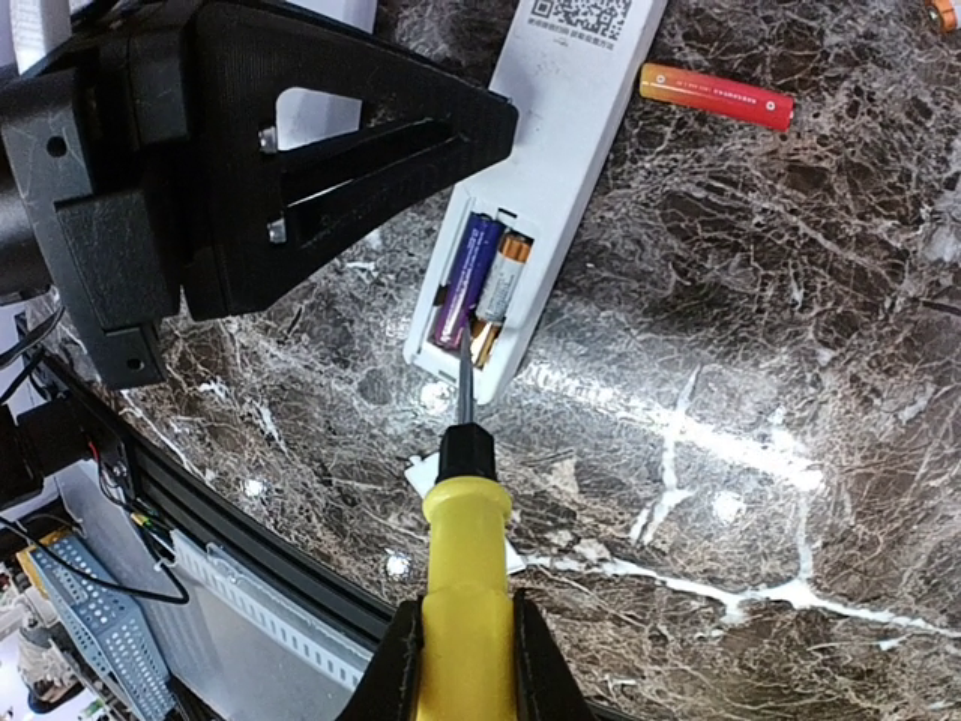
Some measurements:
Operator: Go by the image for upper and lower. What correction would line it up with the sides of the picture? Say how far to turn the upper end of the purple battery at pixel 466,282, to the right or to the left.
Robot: Turn it 21 degrees to the left.
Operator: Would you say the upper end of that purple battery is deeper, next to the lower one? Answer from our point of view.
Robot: No.
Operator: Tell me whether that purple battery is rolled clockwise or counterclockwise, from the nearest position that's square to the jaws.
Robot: Clockwise.
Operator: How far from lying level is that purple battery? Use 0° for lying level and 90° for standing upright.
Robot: 3 degrees.
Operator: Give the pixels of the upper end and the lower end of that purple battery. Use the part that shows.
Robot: 491,217 and 442,347
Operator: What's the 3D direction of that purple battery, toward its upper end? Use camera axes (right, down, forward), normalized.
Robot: [0.35, -0.84, -0.41]
